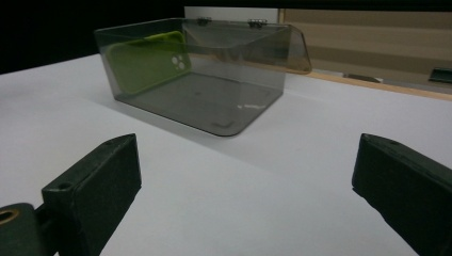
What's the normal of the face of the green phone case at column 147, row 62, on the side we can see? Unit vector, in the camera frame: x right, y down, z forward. [-0.55, 0.46, -0.70]
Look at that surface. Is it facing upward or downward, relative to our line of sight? downward
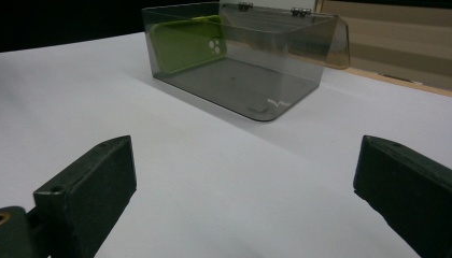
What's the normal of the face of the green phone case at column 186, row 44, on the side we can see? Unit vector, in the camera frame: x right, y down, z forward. [-0.64, 0.43, -0.63]
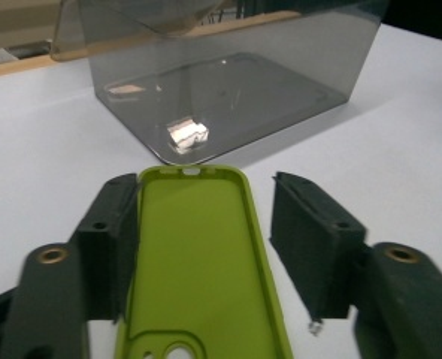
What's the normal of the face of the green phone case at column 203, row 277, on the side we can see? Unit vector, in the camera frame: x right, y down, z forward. [0.10, -0.74, -0.66]
